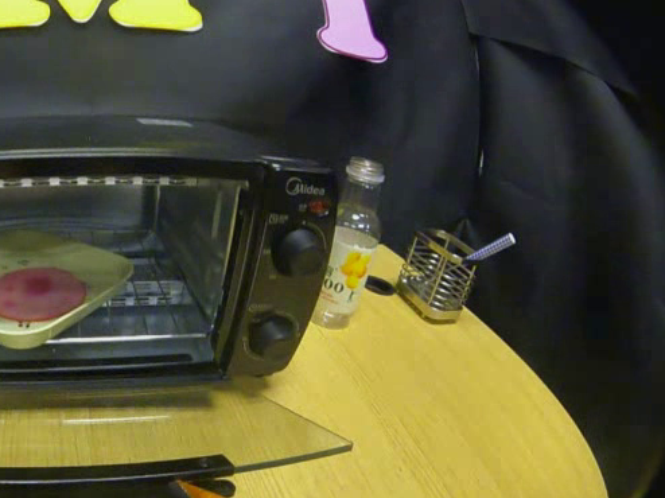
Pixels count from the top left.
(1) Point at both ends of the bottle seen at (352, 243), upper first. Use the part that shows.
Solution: (365, 157) and (330, 328)
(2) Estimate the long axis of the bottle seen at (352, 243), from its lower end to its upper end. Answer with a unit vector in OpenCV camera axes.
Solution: (0.21, -0.96, -0.19)
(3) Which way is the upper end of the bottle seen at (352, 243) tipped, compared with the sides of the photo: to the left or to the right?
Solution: to the right
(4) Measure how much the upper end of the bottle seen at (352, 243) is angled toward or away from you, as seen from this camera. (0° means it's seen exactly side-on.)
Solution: toward me by 10 deg
